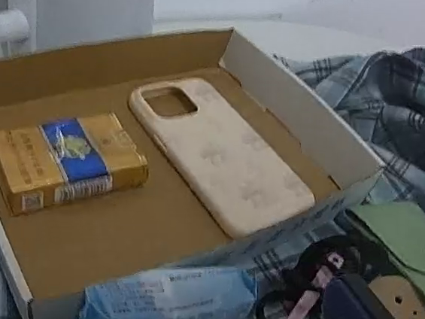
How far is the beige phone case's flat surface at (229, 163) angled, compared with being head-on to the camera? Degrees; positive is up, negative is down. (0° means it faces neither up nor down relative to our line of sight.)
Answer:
47
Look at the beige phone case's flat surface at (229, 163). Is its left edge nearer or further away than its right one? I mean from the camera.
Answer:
nearer
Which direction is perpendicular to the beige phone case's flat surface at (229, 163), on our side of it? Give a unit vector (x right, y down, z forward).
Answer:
x=0.25, y=-0.71, z=-0.66
